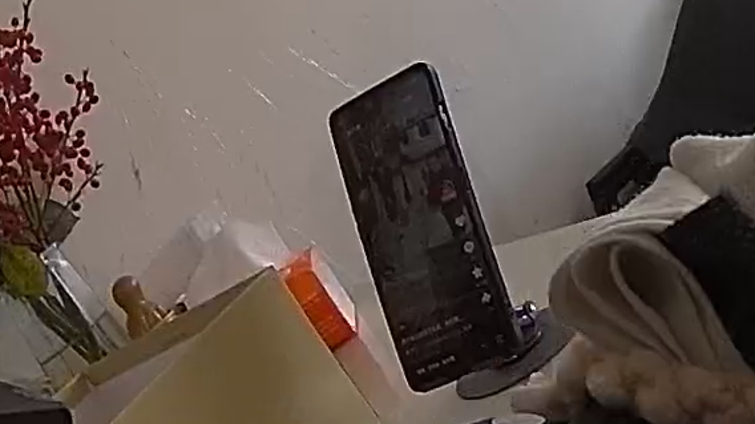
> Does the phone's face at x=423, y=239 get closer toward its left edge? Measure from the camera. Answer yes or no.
No
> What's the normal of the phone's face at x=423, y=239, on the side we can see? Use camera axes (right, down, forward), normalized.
x=-0.60, y=-0.02, z=-0.80
